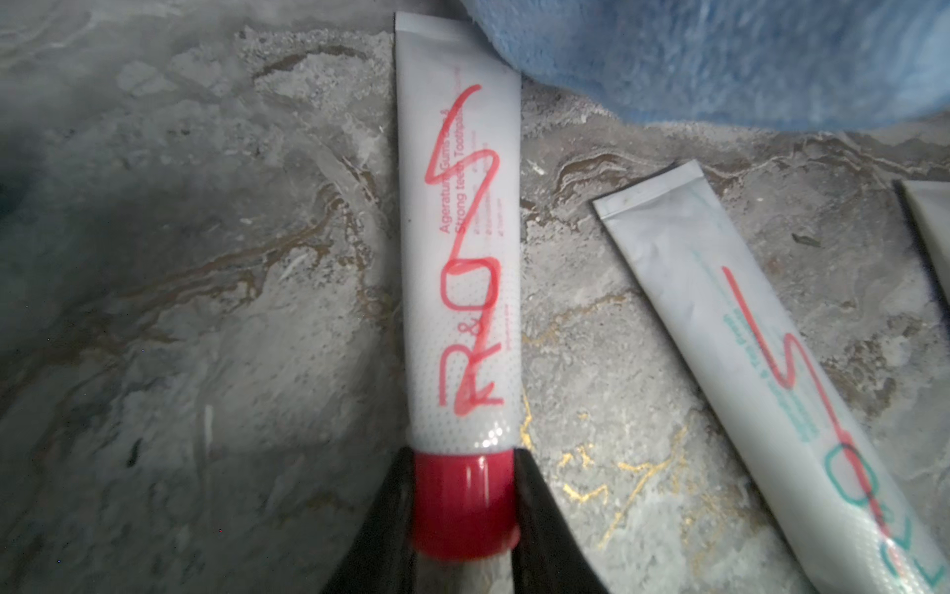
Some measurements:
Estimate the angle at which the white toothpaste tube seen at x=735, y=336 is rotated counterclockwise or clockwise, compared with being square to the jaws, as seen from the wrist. 29° counterclockwise
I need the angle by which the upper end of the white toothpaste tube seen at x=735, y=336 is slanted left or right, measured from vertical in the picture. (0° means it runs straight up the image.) 31° left
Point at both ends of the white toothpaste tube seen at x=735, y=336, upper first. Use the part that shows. x=637, y=173 and x=891, y=593
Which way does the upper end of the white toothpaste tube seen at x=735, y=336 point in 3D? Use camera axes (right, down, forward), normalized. [-0.38, -0.89, 0.24]
